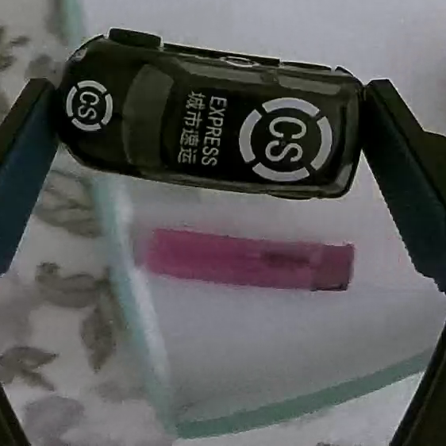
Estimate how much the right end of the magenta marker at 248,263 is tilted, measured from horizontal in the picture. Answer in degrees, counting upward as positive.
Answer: -6
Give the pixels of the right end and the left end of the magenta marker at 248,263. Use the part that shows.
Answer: 352,269 and 145,248
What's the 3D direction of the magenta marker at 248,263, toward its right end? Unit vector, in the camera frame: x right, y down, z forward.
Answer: [0.99, 0.13, -0.02]
